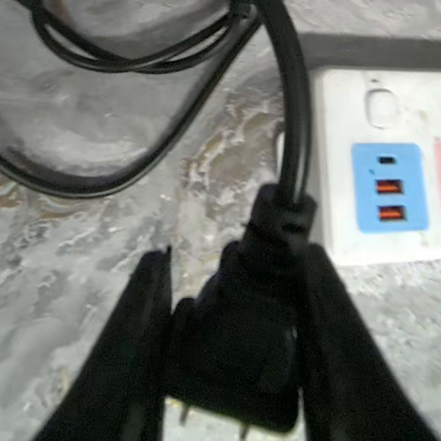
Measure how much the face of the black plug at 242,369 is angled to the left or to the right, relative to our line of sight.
2 deg to the left
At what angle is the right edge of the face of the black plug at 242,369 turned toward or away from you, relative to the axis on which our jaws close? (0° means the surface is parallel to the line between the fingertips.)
3 deg toward me
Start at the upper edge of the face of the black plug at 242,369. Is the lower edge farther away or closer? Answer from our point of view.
farther away
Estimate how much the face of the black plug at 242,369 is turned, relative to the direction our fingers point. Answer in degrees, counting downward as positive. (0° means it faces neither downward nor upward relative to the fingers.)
-36
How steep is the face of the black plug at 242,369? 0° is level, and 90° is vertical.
17 deg
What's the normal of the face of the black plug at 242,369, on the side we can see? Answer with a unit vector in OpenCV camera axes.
[-0.08, 0.24, -0.97]
